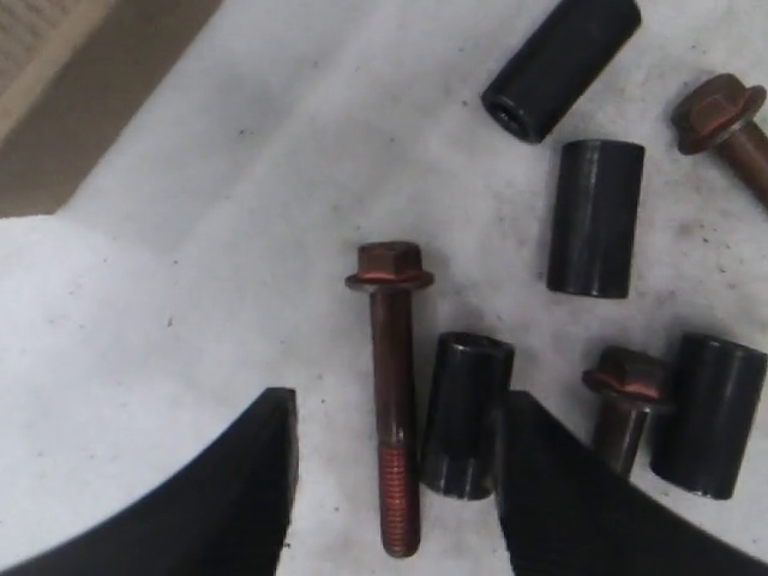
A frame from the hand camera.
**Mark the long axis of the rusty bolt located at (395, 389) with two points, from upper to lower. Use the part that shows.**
(388, 241) and (402, 557)

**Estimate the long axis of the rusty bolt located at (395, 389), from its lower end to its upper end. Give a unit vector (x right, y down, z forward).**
x=-0.05, y=-0.98, z=-0.20

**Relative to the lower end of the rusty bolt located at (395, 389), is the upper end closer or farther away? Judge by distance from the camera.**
closer

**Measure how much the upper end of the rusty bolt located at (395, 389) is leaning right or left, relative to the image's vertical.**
left by 3 degrees

